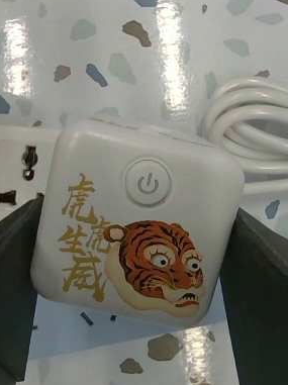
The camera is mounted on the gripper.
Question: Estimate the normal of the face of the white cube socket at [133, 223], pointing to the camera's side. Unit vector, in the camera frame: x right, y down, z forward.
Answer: [0.01, 0.21, -0.98]

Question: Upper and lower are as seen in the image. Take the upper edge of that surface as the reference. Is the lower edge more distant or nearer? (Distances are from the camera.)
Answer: More distant

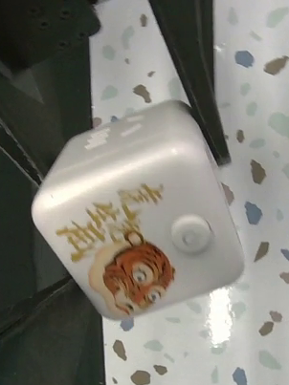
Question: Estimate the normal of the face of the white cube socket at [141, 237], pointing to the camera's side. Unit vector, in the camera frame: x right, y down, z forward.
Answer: [-0.04, 0.42, -0.91]

